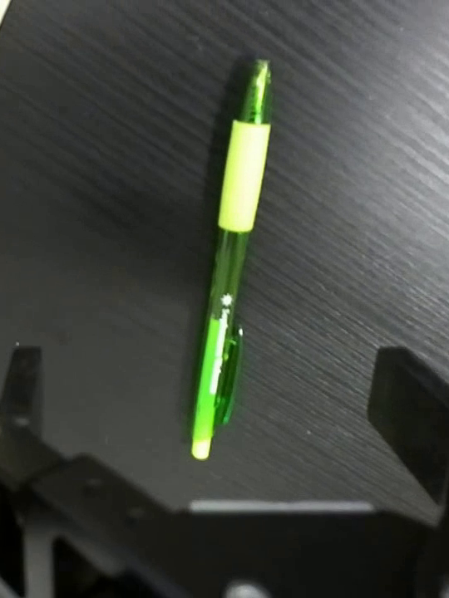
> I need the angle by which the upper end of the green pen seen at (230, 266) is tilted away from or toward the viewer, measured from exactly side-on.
26 deg toward.
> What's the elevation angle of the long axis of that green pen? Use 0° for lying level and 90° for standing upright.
2 deg.
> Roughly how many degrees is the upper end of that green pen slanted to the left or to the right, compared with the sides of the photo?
8 deg right.
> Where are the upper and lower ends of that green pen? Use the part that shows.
(258, 60) and (203, 461)
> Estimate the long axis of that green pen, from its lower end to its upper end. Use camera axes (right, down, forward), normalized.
x=0.12, y=-0.89, z=-0.44
